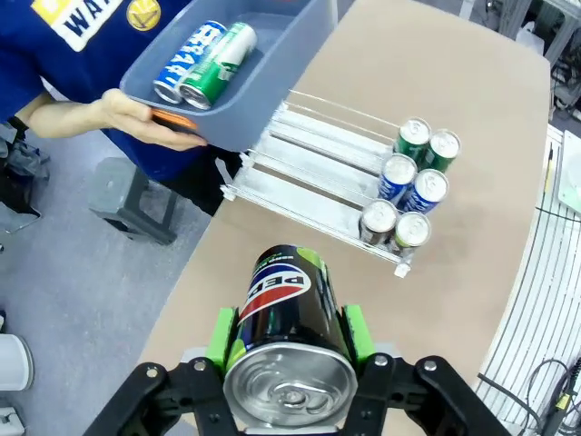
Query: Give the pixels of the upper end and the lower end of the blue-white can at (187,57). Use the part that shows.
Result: (217,21) and (158,95)
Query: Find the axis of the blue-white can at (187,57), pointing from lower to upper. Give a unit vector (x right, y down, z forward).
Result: x=0.48, y=-0.86, z=0.14
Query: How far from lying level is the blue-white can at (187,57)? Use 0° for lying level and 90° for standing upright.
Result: 3 deg
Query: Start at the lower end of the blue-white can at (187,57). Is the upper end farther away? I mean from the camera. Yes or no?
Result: yes
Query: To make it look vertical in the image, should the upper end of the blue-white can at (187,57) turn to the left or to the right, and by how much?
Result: turn it left by 39 deg
